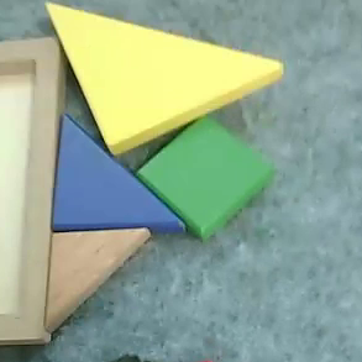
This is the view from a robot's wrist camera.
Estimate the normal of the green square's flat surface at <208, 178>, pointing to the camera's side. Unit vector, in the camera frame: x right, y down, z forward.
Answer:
[-0.12, -0.45, -0.88]
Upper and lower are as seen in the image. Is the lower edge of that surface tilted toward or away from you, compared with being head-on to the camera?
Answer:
Toward
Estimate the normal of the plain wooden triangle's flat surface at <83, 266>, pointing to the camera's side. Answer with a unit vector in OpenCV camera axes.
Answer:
[-0.12, -0.43, -0.90]
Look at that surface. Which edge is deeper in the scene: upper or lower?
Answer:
Upper
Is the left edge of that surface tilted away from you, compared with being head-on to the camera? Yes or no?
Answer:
Yes
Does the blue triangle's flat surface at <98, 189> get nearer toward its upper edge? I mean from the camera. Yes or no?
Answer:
No
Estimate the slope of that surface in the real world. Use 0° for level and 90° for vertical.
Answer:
3°
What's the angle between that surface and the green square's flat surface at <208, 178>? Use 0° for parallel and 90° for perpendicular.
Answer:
3°
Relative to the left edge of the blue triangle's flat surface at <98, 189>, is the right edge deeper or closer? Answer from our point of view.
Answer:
Closer
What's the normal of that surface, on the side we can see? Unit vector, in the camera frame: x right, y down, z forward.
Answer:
[-0.15, -0.47, -0.87]
